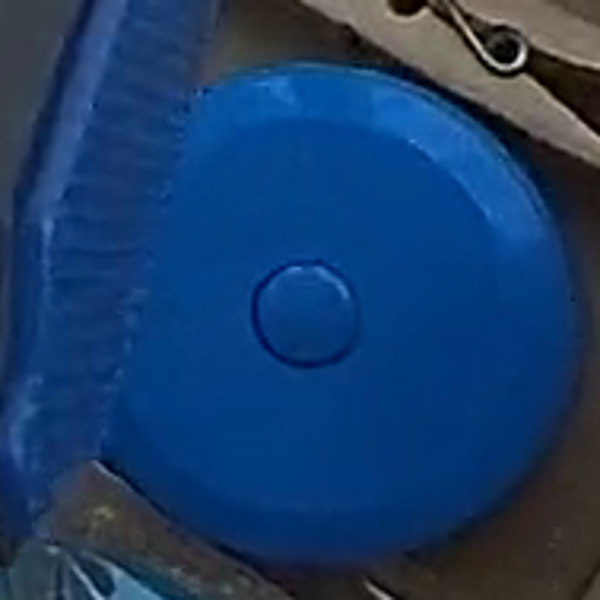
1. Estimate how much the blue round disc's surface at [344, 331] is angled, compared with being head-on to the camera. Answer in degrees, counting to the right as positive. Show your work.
Normal (right, down, forward): x=-0.24, y=0.01, z=-0.97
Result: -12
